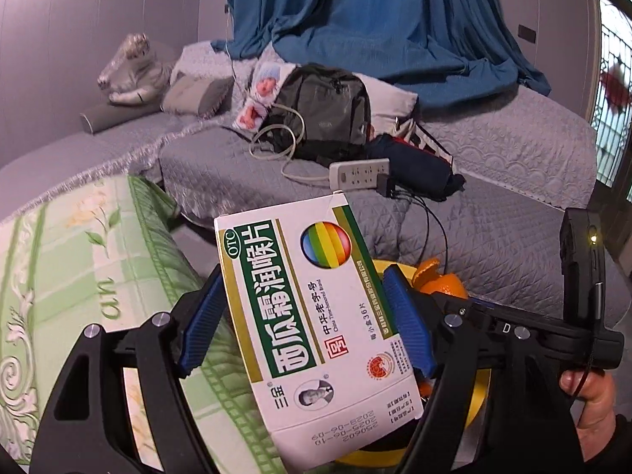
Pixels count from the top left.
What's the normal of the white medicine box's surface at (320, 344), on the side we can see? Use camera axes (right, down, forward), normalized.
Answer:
x=0.22, y=-0.38, z=-0.90
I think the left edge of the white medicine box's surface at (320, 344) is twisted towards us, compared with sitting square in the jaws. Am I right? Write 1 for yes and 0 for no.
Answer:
1
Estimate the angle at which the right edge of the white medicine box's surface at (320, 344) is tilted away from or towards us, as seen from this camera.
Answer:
14° away.
